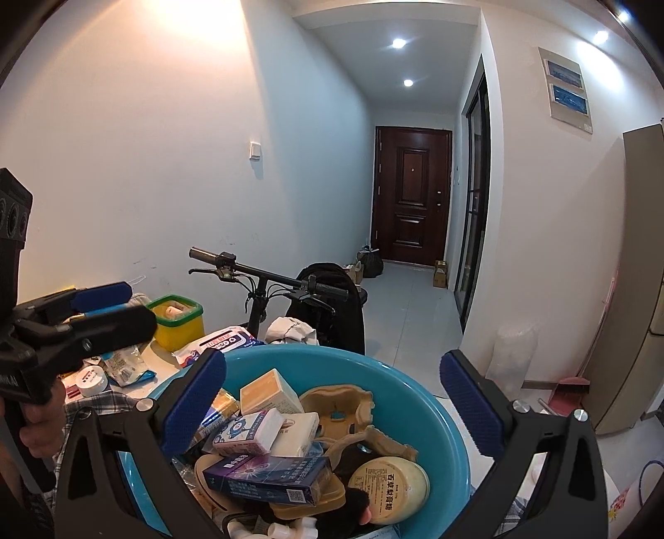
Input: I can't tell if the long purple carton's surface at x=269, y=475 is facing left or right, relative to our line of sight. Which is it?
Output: left
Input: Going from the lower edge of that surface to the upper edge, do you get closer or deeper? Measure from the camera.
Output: deeper
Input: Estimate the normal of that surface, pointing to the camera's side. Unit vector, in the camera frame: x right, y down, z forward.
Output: (-0.18, -0.95, 0.26)
